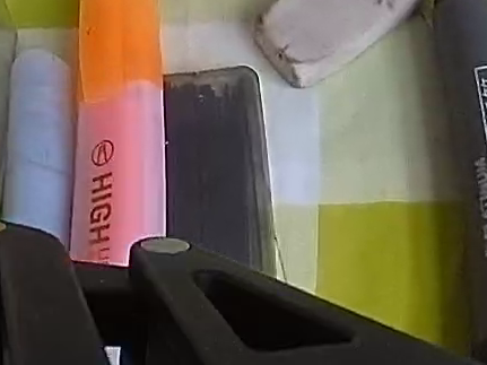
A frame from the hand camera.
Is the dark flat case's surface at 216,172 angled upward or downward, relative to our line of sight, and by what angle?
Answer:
Up by 27°
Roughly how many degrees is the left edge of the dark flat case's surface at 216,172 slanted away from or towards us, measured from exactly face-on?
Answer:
Towards by 5°
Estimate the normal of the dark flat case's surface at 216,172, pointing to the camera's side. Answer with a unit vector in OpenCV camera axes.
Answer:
(0.10, -0.44, -0.89)
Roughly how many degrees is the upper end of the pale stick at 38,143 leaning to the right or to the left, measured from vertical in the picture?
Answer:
Right by 2°
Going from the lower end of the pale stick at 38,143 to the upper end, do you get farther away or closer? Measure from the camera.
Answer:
Farther away
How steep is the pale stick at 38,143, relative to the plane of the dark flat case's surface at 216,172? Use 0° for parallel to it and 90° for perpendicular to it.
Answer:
2°
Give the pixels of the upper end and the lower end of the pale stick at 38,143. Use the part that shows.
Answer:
40,46 and 34,240
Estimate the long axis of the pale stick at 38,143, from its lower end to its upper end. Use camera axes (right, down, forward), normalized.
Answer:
(-0.11, -0.88, 0.46)
